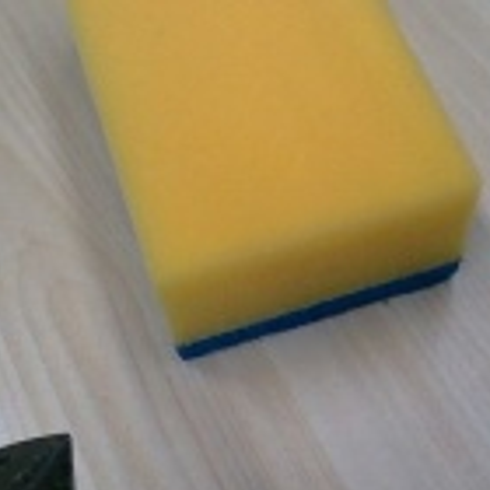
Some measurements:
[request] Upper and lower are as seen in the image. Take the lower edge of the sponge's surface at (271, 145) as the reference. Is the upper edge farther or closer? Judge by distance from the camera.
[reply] farther
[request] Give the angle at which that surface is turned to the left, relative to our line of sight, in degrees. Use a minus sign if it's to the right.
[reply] 3
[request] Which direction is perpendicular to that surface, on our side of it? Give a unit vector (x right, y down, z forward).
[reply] [-0.07, -0.54, -0.84]
